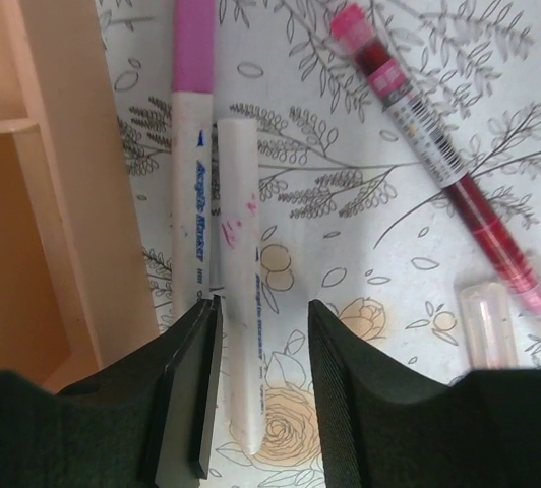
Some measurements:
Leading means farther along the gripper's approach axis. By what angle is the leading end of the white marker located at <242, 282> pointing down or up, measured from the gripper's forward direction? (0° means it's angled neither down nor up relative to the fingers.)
56° up
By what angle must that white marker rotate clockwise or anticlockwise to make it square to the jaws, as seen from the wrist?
turn it 2° clockwise
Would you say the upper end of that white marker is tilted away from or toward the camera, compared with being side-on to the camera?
toward the camera
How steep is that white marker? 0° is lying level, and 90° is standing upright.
2°
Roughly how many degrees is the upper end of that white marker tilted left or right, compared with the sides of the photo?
2° left
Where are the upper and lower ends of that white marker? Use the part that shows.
<236, 119> and <249, 453>
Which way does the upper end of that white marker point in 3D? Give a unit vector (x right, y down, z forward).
(-0.02, -0.96, -0.27)
